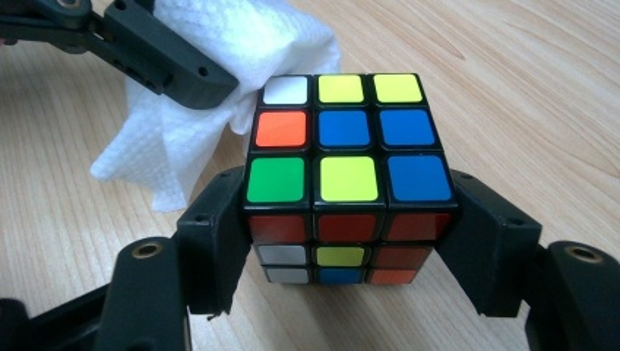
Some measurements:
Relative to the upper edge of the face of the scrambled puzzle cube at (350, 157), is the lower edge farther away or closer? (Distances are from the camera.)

closer

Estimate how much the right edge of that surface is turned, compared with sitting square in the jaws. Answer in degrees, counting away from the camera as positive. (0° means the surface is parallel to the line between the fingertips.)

-2

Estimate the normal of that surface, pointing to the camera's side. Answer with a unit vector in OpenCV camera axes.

(-0.02, -0.59, -0.81)

